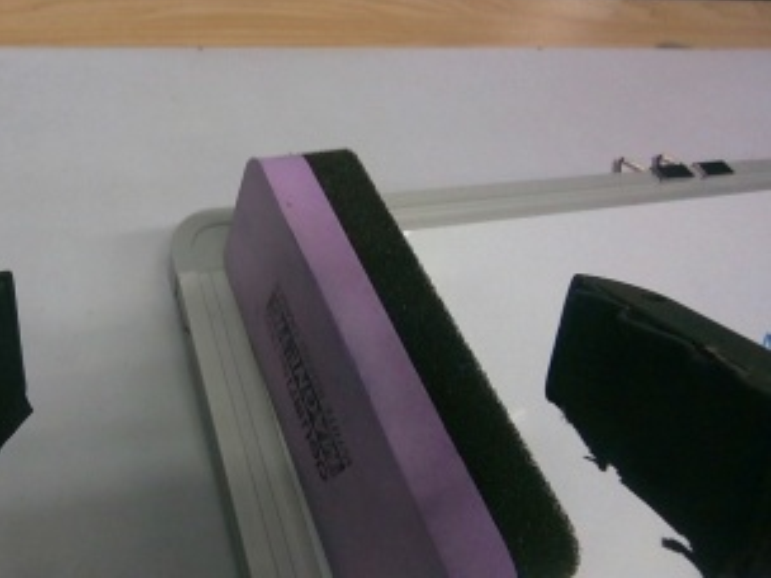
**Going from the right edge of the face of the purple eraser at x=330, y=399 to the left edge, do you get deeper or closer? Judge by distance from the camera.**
deeper

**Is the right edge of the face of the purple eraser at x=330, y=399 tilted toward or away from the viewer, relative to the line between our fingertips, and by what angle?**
toward by 69°

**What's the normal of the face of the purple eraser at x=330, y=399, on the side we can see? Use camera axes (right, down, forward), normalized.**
[-0.81, 0.15, -0.56]

